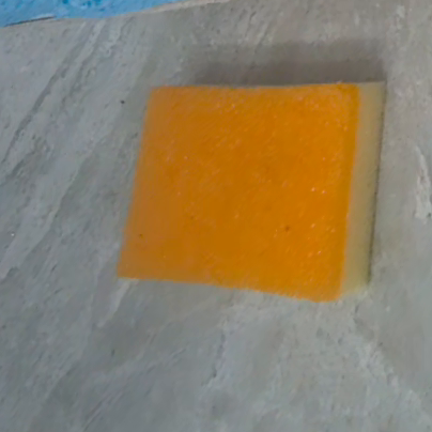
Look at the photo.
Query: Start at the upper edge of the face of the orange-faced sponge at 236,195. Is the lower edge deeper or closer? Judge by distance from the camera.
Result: deeper
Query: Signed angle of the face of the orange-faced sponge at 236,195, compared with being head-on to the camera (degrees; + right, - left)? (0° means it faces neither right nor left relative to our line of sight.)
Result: -51
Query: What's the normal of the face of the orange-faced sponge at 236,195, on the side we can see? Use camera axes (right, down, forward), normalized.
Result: [-0.79, 0.11, -0.61]
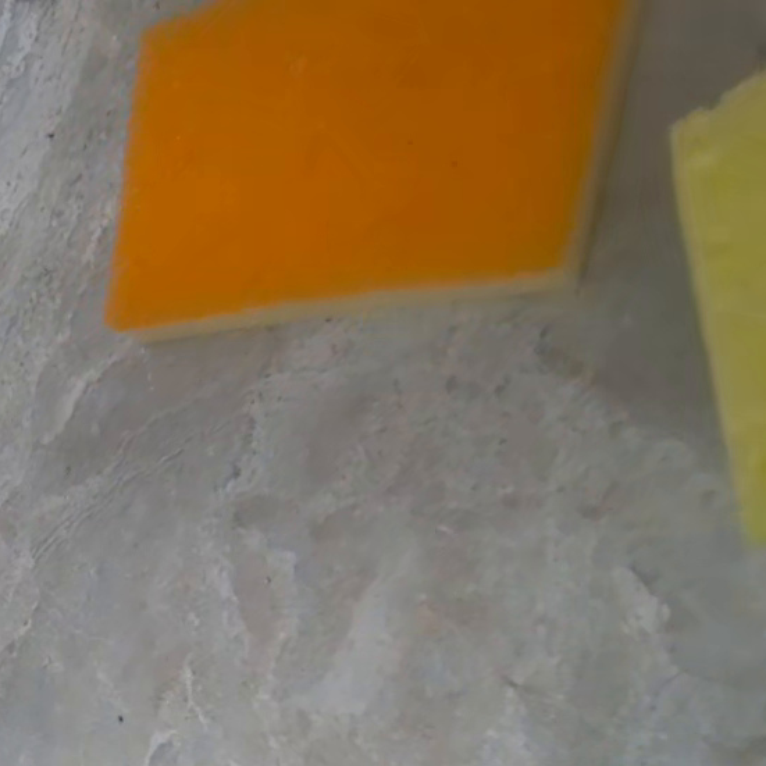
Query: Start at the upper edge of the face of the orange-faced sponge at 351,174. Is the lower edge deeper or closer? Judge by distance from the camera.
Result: closer
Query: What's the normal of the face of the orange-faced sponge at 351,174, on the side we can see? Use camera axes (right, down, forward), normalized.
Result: [-0.40, -0.16, -0.90]
